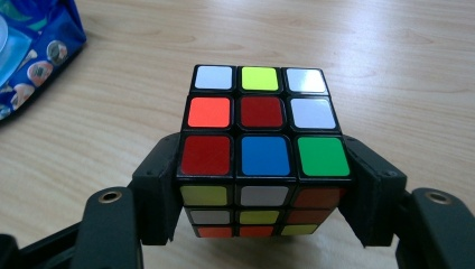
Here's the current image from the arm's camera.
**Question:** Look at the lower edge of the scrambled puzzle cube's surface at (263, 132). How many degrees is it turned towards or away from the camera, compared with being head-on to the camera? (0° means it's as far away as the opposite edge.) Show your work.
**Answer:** Normal (right, down, forward): [0.04, -0.57, -0.82]
Result: 36 degrees towards the camera.

